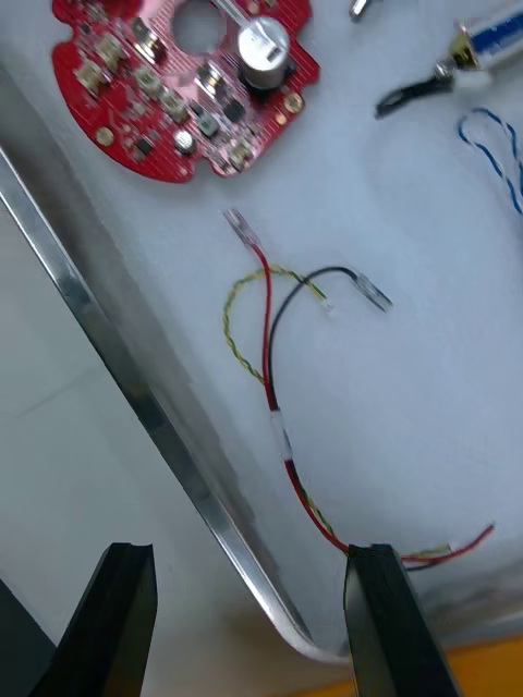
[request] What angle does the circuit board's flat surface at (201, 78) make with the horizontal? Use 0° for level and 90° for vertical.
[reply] 8 degrees
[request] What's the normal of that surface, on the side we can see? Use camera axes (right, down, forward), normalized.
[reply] x=0.02, y=0.19, z=-0.98
